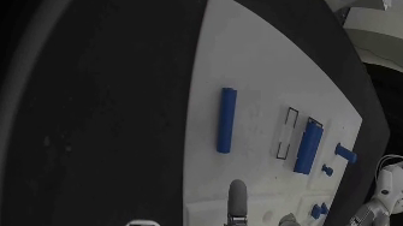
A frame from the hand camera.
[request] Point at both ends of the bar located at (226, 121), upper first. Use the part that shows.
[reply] (229, 88) and (223, 153)
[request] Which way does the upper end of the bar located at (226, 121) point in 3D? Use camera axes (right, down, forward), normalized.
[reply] x=0.06, y=-1.00, z=-0.05
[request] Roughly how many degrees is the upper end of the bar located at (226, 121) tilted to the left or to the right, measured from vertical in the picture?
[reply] 5° to the right.
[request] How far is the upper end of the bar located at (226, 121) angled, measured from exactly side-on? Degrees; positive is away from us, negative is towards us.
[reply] -5
